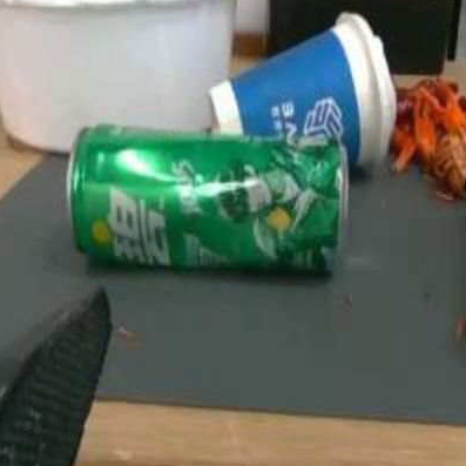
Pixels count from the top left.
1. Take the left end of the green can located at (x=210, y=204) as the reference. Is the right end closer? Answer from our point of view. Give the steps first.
Ends: right (x=346, y=217); left (x=66, y=191)
Axis, left to right (right, down, forward): x=0.99, y=0.07, z=-0.10
Result: yes
